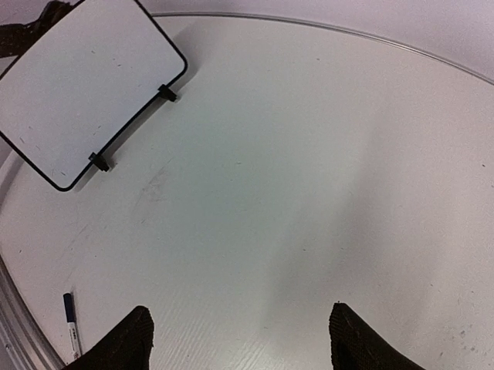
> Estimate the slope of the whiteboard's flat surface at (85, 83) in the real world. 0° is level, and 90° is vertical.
72 degrees
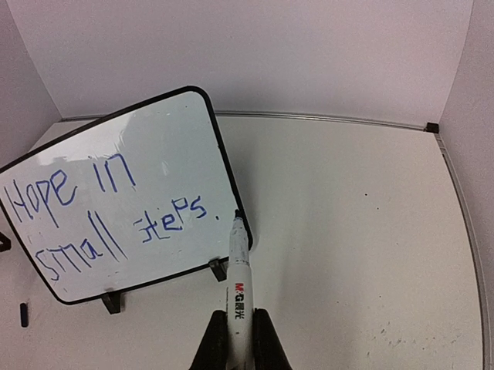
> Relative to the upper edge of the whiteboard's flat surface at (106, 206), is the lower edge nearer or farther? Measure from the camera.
Farther
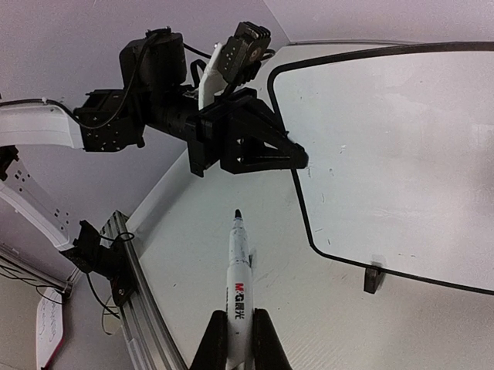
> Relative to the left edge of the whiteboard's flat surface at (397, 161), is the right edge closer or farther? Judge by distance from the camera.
Closer
